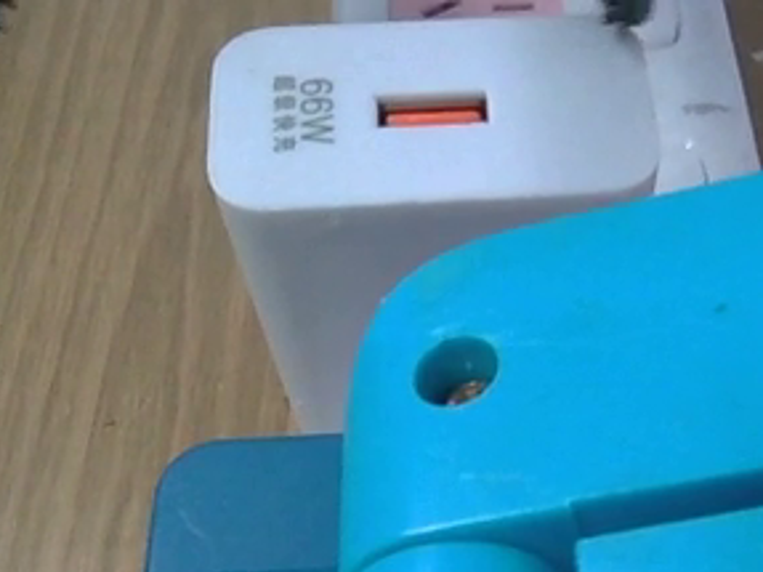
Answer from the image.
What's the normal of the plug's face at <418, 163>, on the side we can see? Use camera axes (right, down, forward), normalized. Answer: [-0.16, -0.59, -0.79]
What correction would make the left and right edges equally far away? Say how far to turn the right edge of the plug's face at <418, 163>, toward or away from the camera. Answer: turn it 10 degrees away from the camera
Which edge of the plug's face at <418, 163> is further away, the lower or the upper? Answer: the upper edge
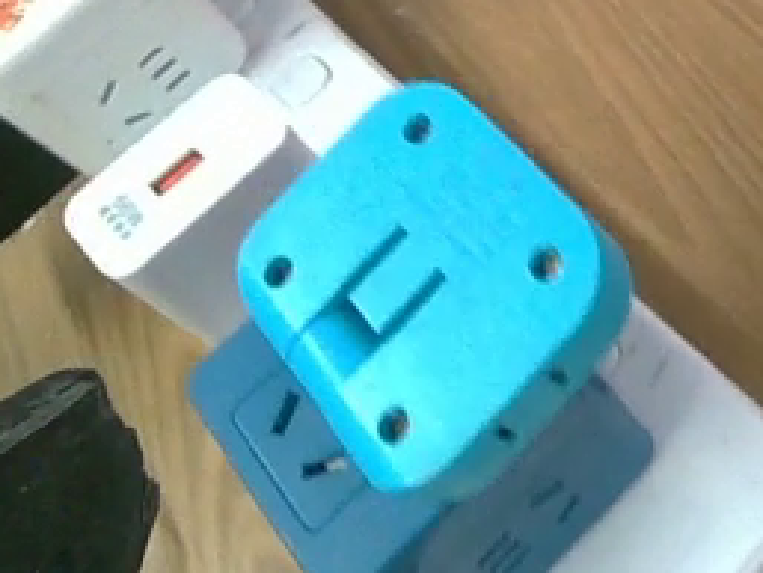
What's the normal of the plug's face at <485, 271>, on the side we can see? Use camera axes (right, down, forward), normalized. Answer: [-0.48, -0.30, -0.83]
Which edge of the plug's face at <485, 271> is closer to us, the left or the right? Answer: the right edge
